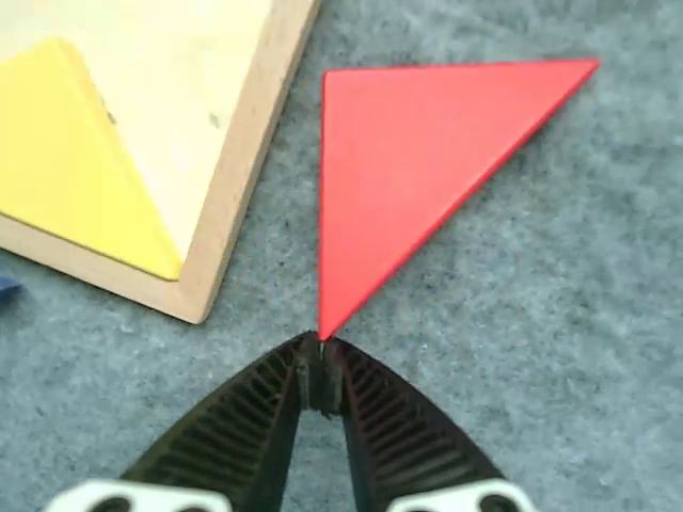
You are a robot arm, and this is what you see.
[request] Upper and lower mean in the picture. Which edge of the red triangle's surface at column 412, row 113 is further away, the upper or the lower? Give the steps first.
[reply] Normal (right, down, forward): (-0.17, -0.09, -0.98)
Result: Upper
